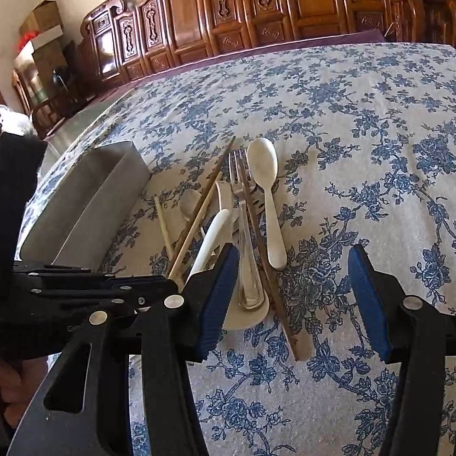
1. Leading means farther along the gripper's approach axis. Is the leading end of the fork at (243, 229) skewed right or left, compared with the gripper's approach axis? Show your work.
Ends: upper (234, 149); lower (256, 309)
Axis, lower to upper (right, down, forward): (-0.05, -0.72, 0.70)
Fingers: (0.23, -0.41, 0.89)
Result: left
